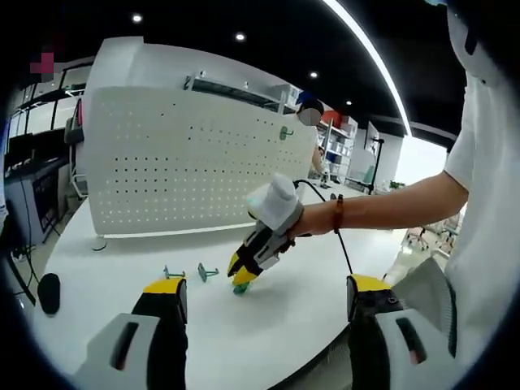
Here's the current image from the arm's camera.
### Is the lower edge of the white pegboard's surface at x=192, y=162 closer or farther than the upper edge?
Farther.

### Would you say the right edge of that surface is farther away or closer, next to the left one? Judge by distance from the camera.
Farther away.

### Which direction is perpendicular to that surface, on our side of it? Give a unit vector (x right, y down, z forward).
x=0.55, y=0.33, z=-0.77

